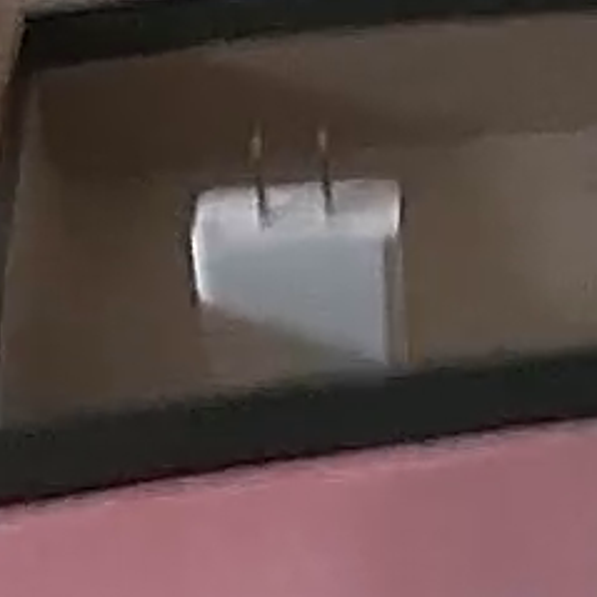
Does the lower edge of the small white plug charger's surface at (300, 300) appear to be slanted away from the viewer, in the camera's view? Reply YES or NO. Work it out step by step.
Normal (right, down, forward): (-0.06, 0.37, -0.93)
Result: YES

